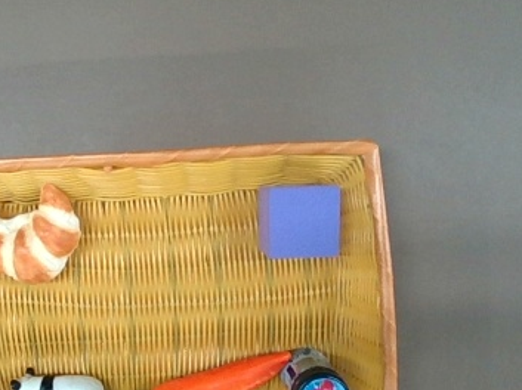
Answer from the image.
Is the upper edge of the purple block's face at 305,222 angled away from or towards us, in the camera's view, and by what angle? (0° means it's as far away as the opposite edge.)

towards us by 3 degrees

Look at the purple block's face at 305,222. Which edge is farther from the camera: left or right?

the right edge

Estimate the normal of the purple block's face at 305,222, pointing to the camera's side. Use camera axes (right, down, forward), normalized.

x=0.14, y=0.00, z=-0.99

